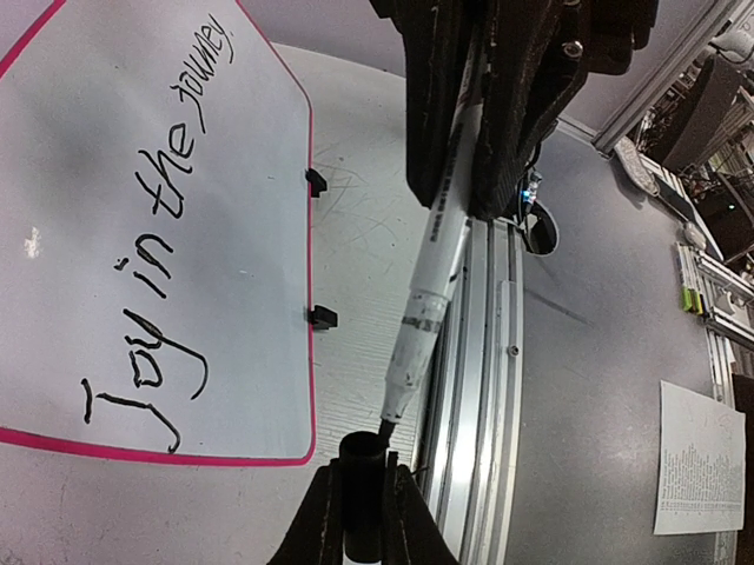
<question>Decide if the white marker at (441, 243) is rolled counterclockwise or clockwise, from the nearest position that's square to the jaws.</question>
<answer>Clockwise.</answer>
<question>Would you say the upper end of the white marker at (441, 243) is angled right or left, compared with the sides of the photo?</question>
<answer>Right.</answer>
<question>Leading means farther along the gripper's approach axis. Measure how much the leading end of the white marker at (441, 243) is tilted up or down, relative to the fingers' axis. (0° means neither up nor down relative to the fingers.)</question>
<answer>66° up.</answer>
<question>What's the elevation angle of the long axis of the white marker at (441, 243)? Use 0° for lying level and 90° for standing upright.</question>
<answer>31°.</answer>
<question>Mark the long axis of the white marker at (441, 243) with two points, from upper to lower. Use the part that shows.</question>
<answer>(483, 42) and (387, 441)</answer>
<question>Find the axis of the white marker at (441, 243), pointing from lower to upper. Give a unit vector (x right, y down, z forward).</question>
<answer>x=0.24, y=-0.97, z=-0.04</answer>
